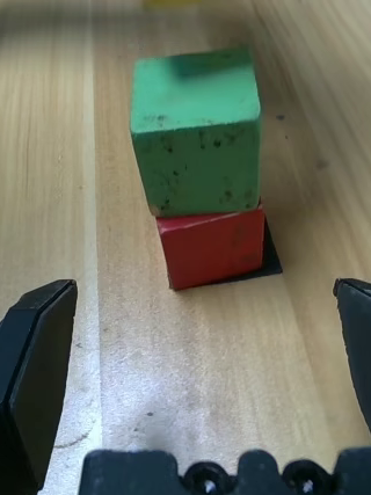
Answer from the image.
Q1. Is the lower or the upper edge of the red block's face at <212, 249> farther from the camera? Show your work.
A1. Normal (right, down, forward): (0.22, 0.72, -0.66)
Result: Lower.

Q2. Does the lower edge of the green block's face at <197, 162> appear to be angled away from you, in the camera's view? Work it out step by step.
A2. Normal (right, down, forward): (0.05, 0.78, -0.62)
Result: Yes.

